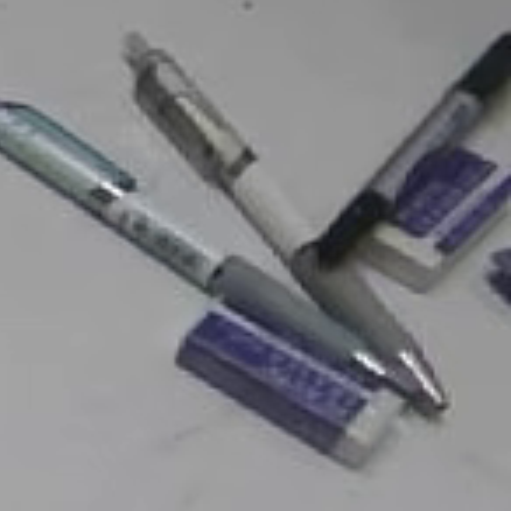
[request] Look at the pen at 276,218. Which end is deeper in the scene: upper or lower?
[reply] The upper end
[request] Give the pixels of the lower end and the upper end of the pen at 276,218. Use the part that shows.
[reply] 444,408 and 119,42
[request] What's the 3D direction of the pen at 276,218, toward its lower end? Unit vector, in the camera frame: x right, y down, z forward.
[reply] (0.53, 0.69, -0.49)
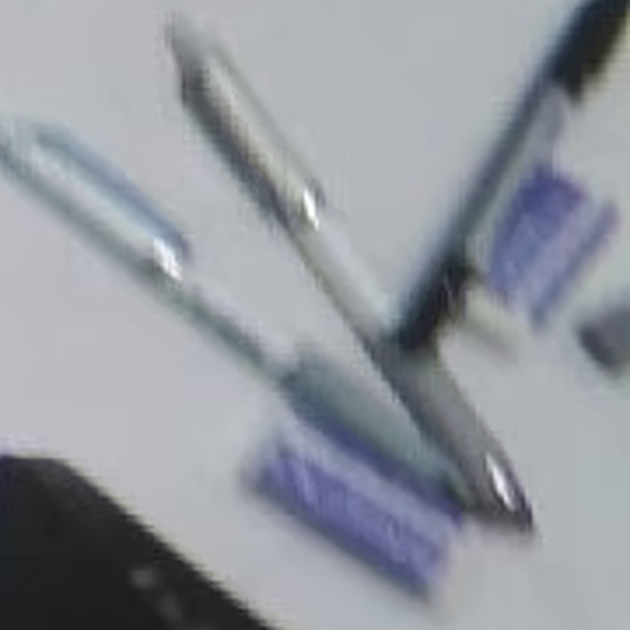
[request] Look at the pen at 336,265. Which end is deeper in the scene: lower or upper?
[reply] The upper end
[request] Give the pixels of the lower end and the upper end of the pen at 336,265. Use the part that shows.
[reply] 524,529 and 165,27
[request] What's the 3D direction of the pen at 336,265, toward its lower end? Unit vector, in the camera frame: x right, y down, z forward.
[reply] (0.52, 0.84, -0.15)
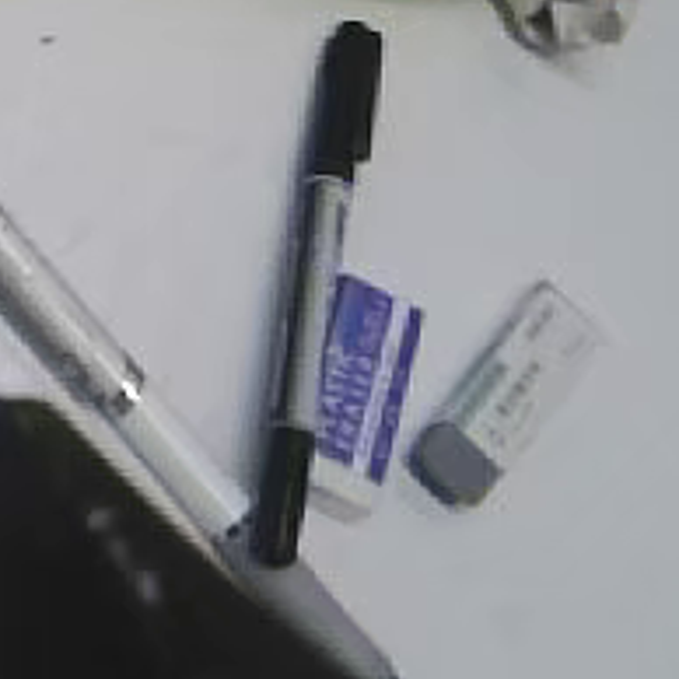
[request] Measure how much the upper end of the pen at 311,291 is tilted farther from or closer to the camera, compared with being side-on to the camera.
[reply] 33 degrees farther from the camera
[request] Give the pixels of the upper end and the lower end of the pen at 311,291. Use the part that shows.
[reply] 354,22 and 267,566
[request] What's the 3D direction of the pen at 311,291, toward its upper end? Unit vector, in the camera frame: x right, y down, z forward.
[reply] (0.14, -0.84, 0.52)
